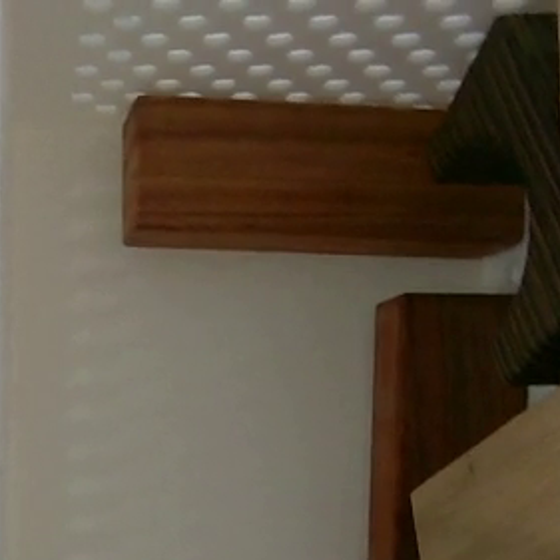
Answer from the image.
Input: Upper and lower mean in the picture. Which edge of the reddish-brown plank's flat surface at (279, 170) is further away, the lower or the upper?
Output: The upper edge.
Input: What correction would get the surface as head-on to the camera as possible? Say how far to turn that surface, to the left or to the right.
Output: Turn it to the left by 23 degrees.
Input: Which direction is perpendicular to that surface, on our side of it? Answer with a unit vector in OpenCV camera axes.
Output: (0.39, -0.13, -0.91)
